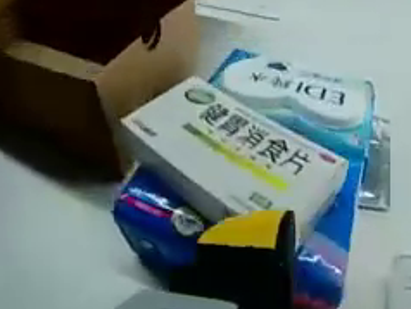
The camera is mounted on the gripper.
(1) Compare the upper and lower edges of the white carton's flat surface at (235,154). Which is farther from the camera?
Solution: The upper edge.
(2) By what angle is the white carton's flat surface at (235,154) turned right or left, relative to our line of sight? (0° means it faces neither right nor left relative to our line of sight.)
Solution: Left by 3 degrees.
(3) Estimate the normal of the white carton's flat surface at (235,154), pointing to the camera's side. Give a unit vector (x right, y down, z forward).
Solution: [-0.09, -0.68, -0.72]
